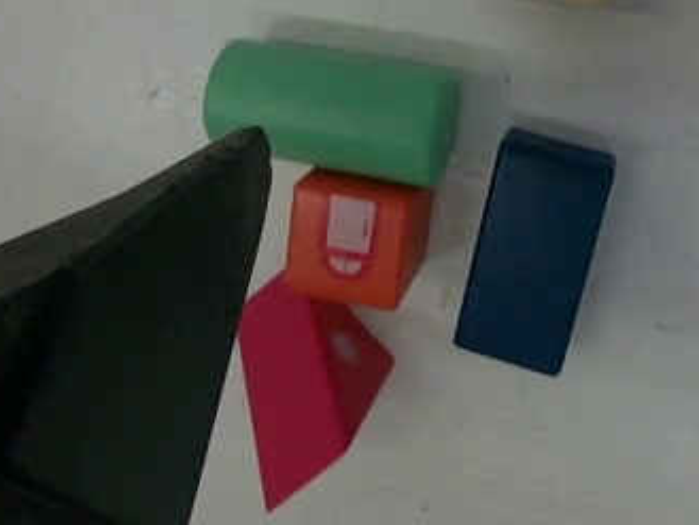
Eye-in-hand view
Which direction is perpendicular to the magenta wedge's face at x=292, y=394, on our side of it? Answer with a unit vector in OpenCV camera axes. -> x=-0.68, y=-0.25, z=-0.69
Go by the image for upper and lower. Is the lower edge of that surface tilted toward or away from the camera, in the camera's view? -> Toward the camera
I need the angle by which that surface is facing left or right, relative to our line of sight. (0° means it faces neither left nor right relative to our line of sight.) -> 47° left
